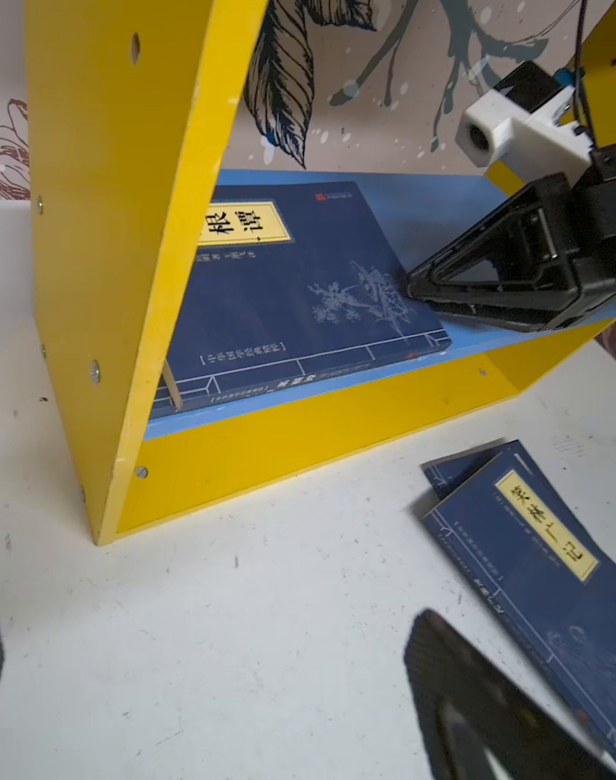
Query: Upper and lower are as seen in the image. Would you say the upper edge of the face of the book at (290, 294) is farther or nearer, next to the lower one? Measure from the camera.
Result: Farther
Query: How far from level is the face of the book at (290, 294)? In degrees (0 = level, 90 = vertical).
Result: 9°
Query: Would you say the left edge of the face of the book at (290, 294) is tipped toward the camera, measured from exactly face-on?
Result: Yes
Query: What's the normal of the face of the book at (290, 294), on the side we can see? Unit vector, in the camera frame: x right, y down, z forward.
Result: (0.48, -0.45, -0.75)
